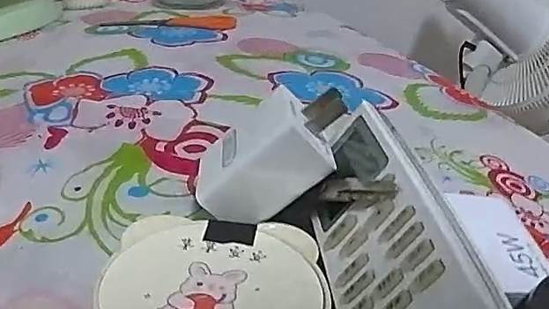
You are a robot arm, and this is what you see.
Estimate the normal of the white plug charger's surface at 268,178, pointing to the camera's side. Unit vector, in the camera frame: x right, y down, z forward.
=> [0.03, 0.37, -0.93]
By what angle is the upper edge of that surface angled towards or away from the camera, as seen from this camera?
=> 25 degrees towards the camera
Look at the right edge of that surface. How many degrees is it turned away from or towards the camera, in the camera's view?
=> 1 degree away from the camera
